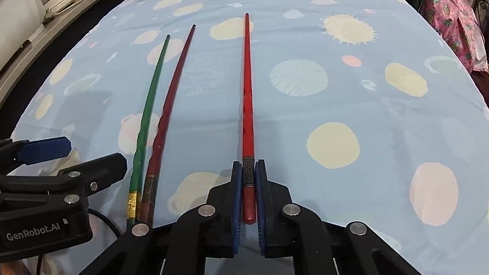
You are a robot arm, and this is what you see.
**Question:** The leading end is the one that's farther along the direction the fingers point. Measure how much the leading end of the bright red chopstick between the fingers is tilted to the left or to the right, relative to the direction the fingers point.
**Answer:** left by 1°

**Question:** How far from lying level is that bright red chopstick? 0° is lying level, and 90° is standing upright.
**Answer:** 2°

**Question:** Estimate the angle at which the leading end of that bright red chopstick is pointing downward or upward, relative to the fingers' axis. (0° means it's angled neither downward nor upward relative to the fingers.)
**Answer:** up by 34°

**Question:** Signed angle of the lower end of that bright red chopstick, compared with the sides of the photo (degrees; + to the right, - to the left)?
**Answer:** 1

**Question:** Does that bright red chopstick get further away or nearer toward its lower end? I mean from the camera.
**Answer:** nearer

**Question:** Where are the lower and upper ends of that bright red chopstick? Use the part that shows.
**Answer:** 249,224 and 246,13

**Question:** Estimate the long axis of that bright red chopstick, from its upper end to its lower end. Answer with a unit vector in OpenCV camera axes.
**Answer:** x=0.00, y=0.82, z=-0.57

